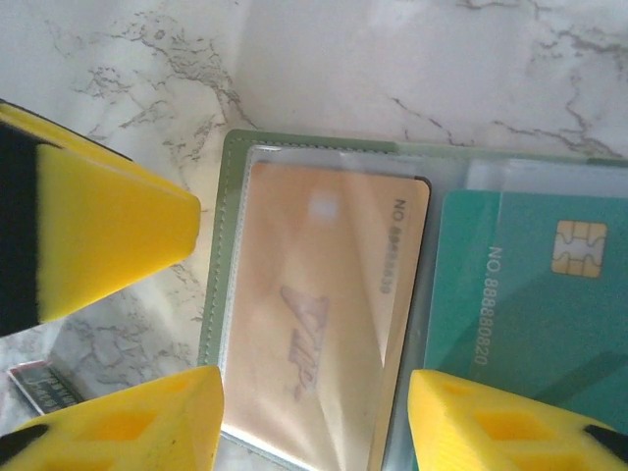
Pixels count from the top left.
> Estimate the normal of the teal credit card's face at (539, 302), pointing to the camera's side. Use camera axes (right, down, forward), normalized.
[-0.47, -0.01, -0.88]
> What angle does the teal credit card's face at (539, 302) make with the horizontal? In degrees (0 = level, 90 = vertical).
1 degree
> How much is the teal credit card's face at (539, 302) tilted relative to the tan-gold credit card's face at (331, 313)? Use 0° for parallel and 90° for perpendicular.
1 degree
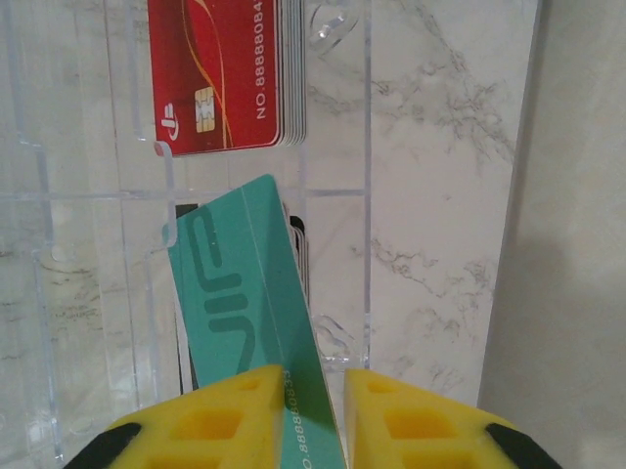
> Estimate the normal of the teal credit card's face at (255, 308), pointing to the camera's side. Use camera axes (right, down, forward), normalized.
[-0.51, 0.13, -0.85]
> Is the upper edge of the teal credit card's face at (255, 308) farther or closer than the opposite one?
Closer
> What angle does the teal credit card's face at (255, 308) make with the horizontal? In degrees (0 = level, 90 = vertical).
69 degrees
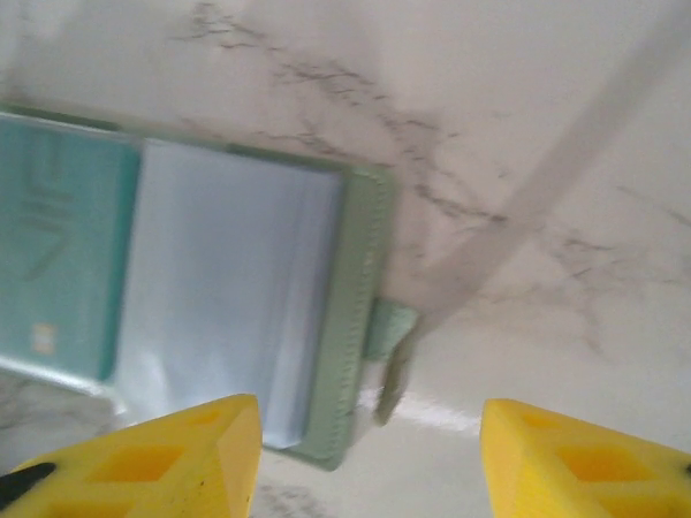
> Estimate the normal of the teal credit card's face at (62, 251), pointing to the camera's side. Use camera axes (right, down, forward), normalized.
[-0.22, 0.15, -0.96]
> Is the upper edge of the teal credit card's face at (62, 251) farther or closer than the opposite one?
Closer
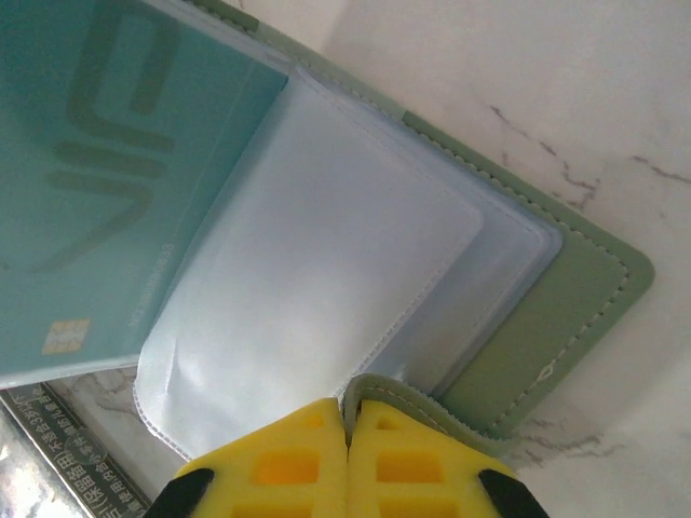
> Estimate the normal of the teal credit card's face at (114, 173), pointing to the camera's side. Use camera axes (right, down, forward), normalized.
[0.72, 0.62, -0.30]
